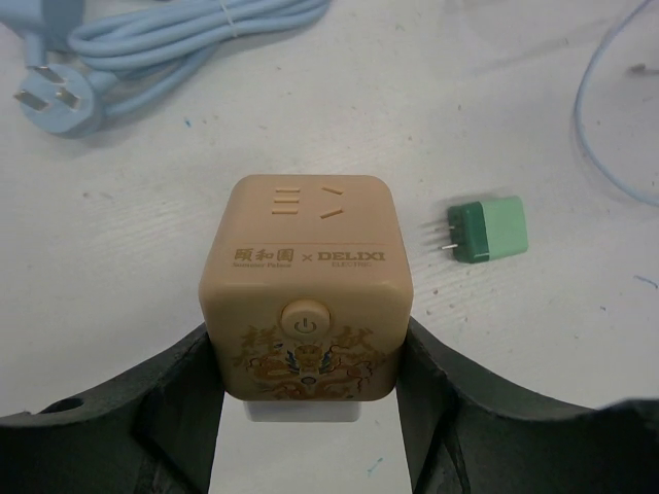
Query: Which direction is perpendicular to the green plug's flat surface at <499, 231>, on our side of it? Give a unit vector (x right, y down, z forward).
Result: x=0.19, y=0.01, z=-0.98
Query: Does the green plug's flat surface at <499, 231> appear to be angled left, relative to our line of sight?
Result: Nope.
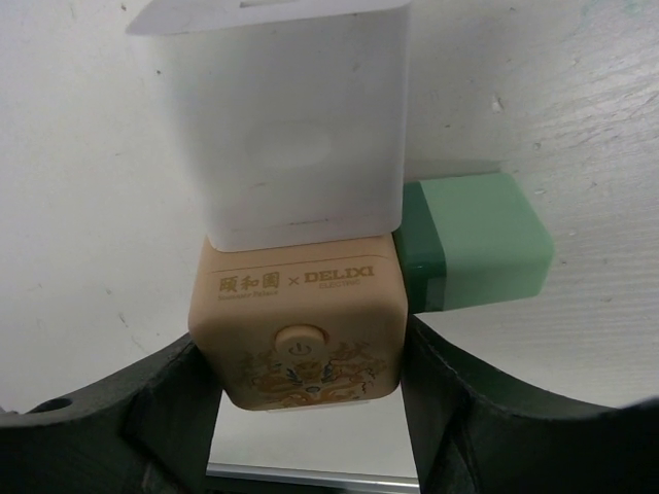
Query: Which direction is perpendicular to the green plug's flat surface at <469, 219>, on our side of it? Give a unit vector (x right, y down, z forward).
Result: x=-0.10, y=-0.71, z=-0.69
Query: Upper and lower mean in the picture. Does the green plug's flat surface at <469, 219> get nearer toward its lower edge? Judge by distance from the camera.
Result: Yep.
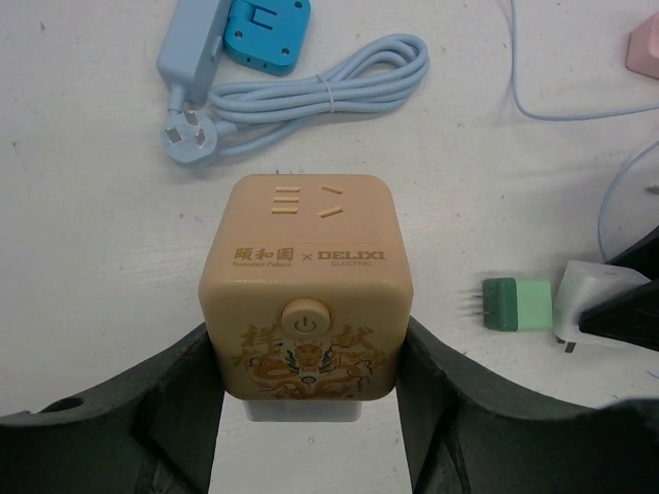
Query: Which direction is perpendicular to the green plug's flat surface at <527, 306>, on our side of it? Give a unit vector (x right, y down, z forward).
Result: x=0.19, y=-0.12, z=-0.97
